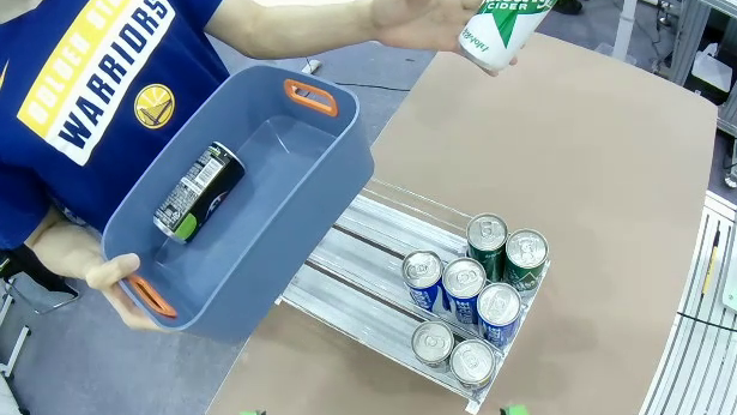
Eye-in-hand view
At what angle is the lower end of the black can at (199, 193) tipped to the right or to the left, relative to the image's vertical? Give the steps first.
Ends: lower (167, 235); upper (233, 153)
Result: To the left by 39 degrees.
